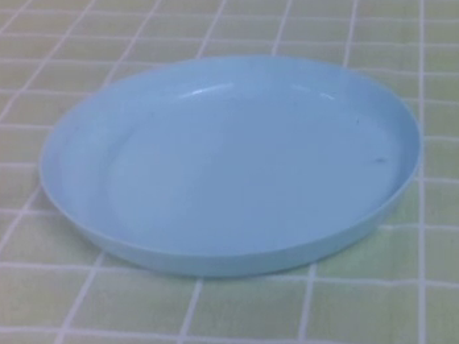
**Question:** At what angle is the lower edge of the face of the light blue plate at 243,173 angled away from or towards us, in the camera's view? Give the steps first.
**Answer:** Normal (right, down, forward): [-0.08, -0.83, -0.55]
Result: 56° towards

